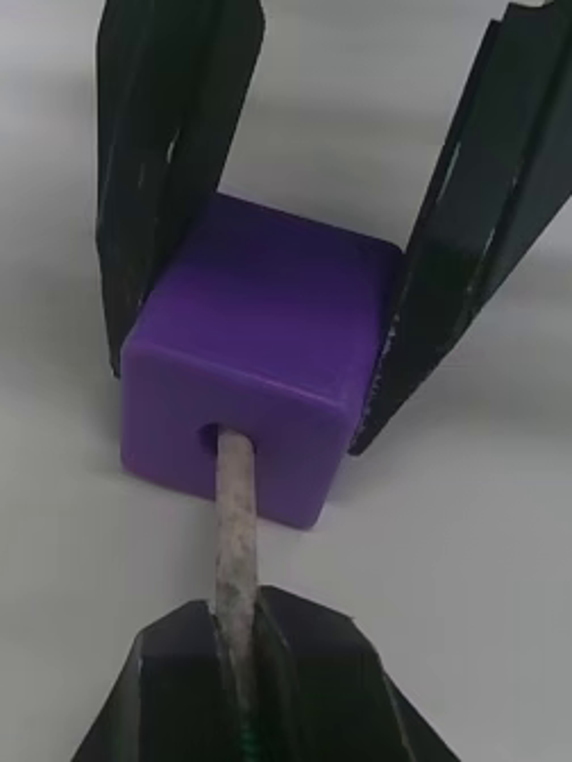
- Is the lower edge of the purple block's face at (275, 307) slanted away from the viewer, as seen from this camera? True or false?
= False
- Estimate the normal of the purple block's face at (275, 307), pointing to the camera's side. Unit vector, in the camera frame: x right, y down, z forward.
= x=0.21, y=-0.66, z=-0.72
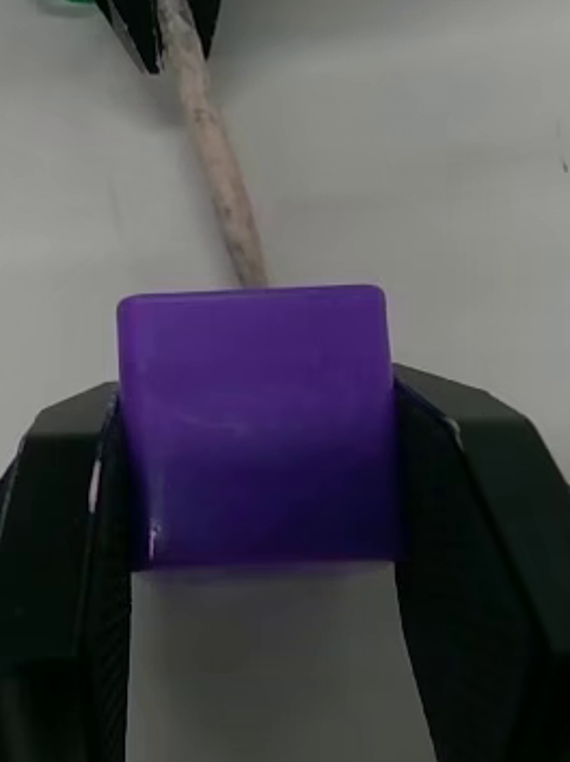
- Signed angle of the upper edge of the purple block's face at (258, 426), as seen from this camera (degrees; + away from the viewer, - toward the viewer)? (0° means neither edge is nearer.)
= 6
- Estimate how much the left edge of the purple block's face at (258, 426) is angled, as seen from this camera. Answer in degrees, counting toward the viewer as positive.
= 4
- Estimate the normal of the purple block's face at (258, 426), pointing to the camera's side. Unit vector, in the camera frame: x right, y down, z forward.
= x=0.10, y=-0.16, z=-0.98
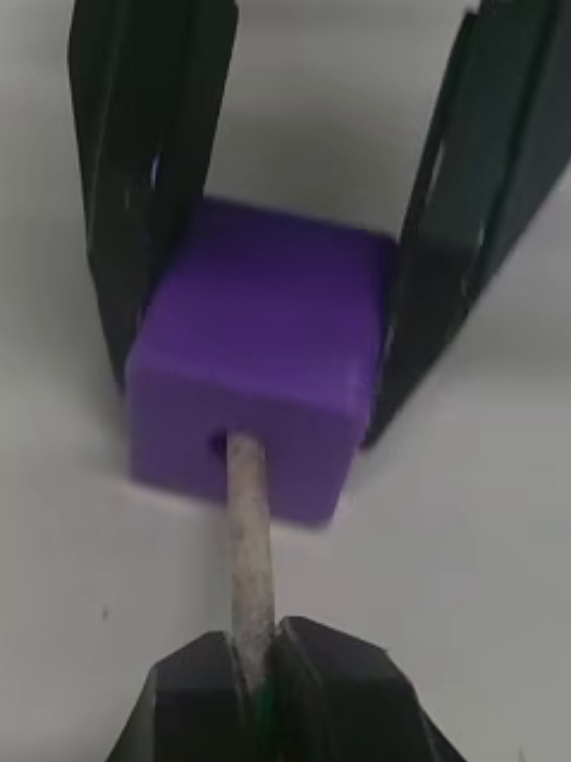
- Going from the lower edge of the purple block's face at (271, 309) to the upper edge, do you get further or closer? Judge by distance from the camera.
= Further
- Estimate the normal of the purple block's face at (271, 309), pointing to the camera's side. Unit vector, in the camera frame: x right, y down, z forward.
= x=0.11, y=-0.60, z=-0.79
